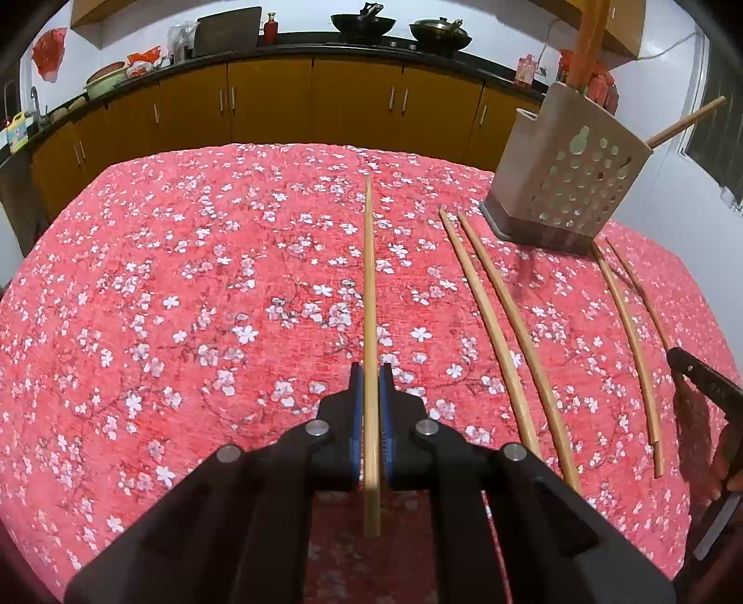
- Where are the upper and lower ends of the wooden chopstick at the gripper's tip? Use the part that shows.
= x=369, y=175 and x=372, y=536
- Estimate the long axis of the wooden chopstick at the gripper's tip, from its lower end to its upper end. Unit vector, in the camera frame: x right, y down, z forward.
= x=-0.01, y=-0.72, z=0.69
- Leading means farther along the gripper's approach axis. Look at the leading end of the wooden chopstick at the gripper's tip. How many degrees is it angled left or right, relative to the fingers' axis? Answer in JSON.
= {"direction": "none", "degrees": 0}
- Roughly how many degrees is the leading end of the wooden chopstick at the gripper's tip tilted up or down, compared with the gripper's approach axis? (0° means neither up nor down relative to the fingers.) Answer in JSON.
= {"direction": "up", "degrees": 31}
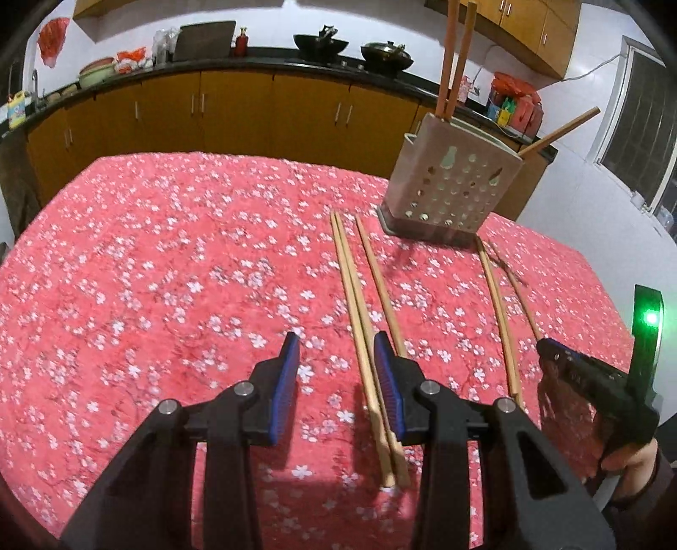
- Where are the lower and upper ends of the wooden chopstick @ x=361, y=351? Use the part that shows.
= x=389, y=487 and x=331, y=213
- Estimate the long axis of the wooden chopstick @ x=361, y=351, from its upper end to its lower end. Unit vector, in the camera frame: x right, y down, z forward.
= x=0.15, y=0.75, z=-0.65
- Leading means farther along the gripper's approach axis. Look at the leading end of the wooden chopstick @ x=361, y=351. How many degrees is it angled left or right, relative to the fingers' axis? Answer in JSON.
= {"direction": "left", "degrees": 10}
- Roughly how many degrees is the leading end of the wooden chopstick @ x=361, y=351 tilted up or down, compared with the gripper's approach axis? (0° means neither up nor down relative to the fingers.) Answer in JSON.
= {"direction": "up", "degrees": 34}
